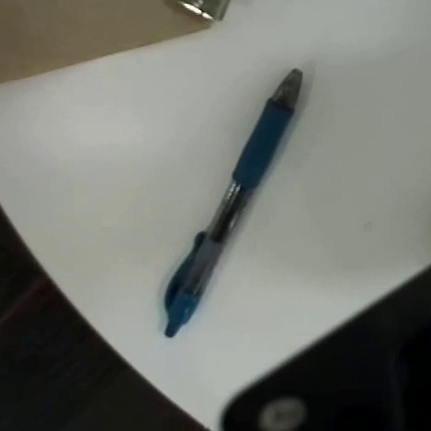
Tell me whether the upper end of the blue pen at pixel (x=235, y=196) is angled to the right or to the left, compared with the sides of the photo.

right

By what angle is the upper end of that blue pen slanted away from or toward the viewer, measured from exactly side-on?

35 degrees toward

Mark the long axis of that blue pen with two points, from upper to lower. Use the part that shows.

(x=300, y=70) and (x=163, y=335)

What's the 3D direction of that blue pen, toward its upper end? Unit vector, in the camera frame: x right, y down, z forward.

x=0.34, y=-0.74, z=-0.58

